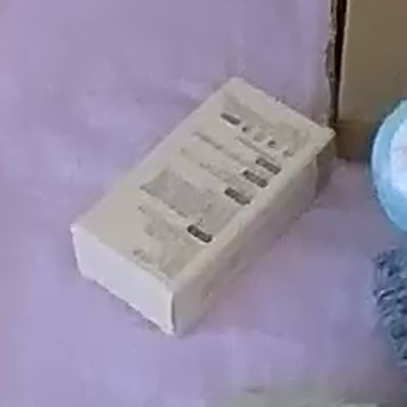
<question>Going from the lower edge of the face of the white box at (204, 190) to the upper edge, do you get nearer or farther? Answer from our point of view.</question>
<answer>farther</answer>
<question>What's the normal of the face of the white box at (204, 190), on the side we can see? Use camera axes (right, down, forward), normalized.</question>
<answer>[-0.03, -0.60, -0.80]</answer>
